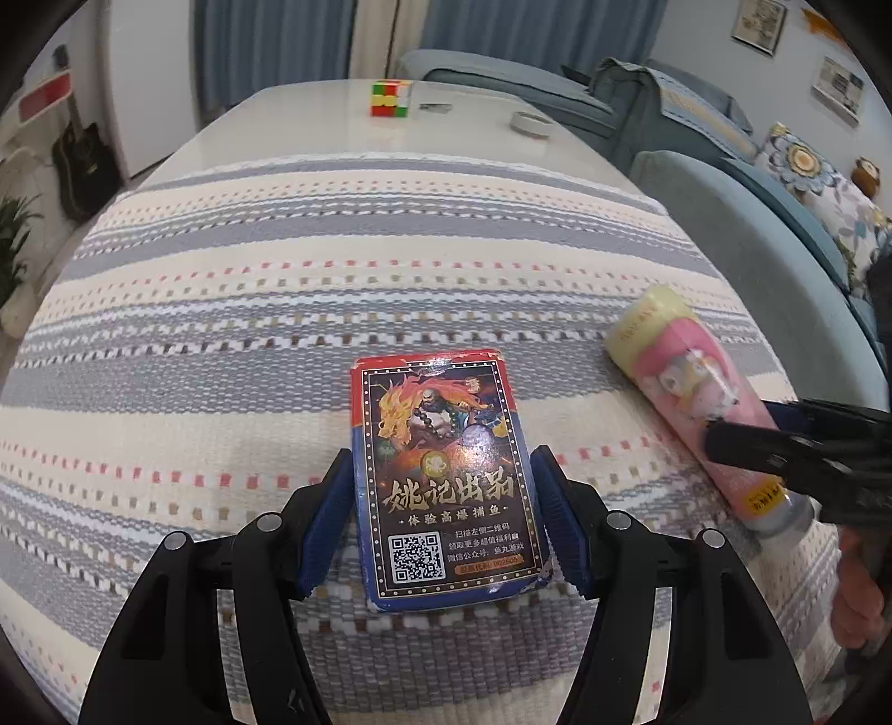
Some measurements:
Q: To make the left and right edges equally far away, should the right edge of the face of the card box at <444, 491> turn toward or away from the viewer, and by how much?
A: turn it 4° toward the viewer
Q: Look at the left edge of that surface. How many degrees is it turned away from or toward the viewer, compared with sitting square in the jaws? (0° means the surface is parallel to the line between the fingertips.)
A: 3° toward
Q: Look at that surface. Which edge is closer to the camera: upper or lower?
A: lower
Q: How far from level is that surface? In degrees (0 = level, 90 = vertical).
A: 5°
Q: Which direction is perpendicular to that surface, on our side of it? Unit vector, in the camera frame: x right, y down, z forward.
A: x=0.07, y=-0.57, z=-0.82
